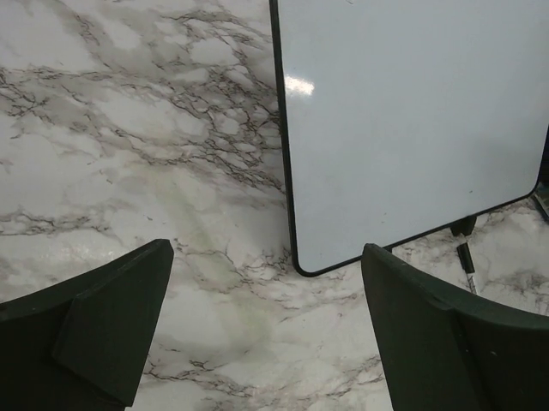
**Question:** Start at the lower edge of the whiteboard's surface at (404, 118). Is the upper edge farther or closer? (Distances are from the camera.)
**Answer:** closer

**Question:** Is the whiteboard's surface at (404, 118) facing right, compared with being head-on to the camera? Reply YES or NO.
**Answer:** YES

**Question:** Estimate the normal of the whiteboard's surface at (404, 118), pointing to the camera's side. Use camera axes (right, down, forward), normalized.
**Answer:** (0.43, 0.29, -0.86)

